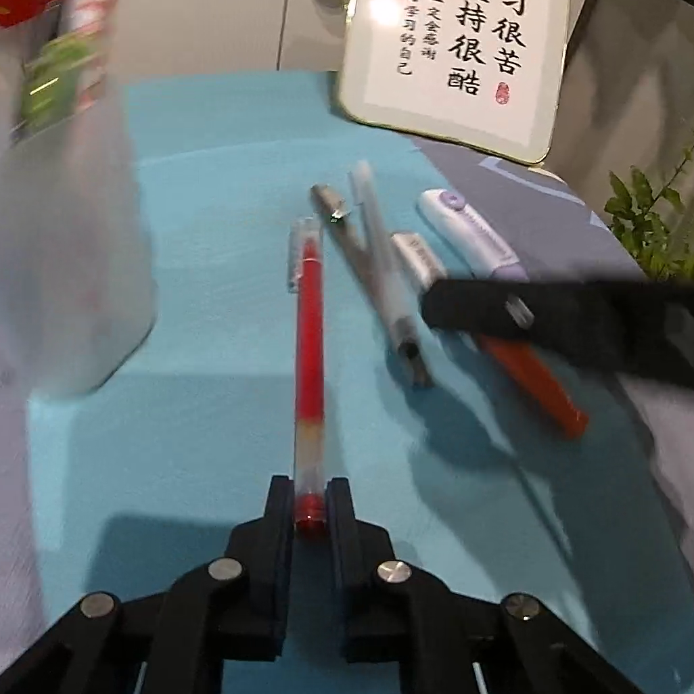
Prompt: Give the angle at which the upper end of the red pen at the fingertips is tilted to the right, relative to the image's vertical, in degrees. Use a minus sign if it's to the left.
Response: 0

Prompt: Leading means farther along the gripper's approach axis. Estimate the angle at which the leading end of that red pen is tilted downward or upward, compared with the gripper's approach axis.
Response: upward by 44°

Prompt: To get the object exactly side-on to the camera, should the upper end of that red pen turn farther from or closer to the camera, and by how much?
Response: turn it closer to the camera by 37°

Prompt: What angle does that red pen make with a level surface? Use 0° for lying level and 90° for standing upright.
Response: 0°

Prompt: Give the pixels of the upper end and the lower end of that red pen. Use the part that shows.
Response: column 310, row 219 and column 309, row 537

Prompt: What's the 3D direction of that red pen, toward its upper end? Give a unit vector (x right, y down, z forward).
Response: [-0.05, -0.81, 0.58]

